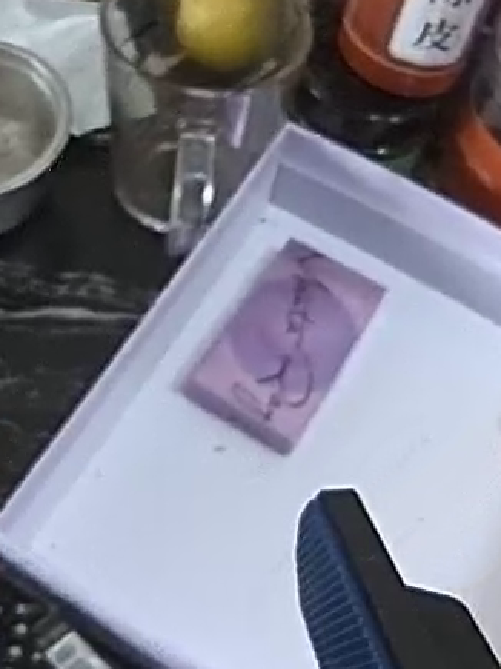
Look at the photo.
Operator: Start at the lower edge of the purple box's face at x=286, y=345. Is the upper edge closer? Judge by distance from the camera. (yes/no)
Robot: no
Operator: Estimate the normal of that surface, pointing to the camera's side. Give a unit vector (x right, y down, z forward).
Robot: x=0.13, y=-0.49, z=-0.86
